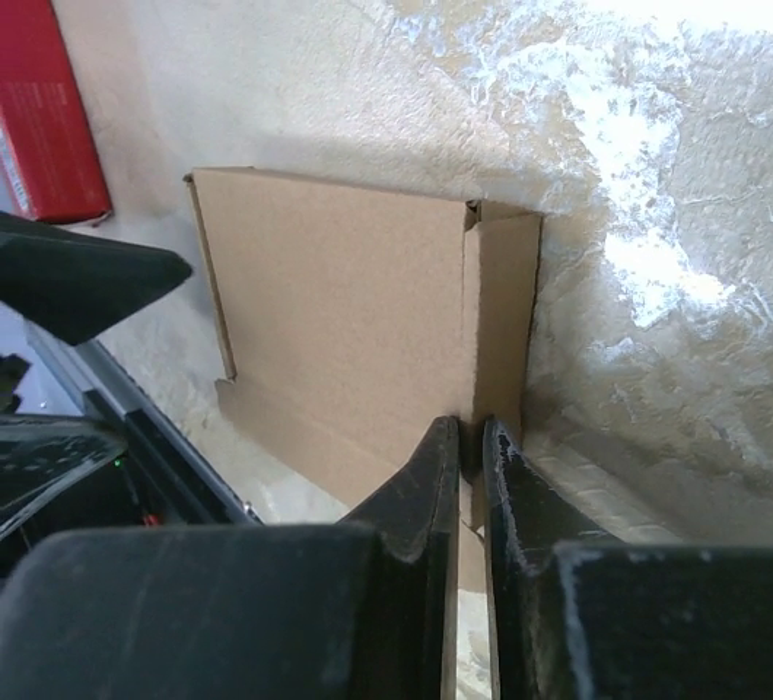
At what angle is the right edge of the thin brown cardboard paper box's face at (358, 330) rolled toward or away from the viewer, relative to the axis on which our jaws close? toward by 41°
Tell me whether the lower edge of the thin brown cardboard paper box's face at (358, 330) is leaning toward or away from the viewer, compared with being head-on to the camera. away
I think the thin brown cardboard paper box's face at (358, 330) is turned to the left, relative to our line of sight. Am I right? yep
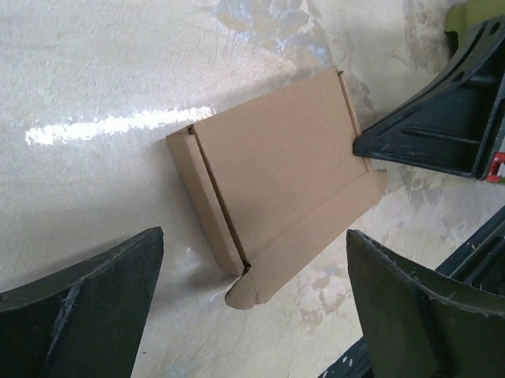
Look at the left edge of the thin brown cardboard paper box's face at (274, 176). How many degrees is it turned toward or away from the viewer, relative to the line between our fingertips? toward by 39°
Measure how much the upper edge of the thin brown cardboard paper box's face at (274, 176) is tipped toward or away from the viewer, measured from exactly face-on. away by 4°
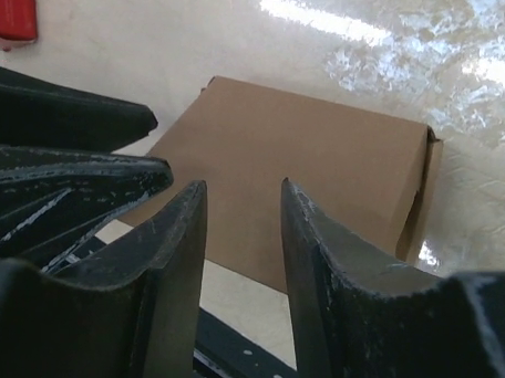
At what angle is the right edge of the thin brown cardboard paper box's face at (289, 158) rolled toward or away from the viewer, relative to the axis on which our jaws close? toward by 10°
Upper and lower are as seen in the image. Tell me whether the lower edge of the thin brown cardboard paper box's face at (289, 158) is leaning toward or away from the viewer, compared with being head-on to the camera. toward
